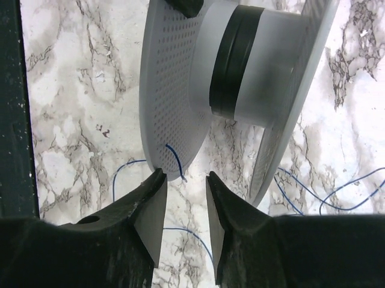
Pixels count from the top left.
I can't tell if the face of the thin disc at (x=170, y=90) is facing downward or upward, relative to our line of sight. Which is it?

Down

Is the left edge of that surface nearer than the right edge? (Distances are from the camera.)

Yes

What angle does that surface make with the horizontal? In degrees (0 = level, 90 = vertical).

71 degrees

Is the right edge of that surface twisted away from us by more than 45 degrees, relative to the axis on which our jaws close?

Yes

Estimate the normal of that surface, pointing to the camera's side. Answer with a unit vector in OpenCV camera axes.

[0.92, 0.28, -0.28]

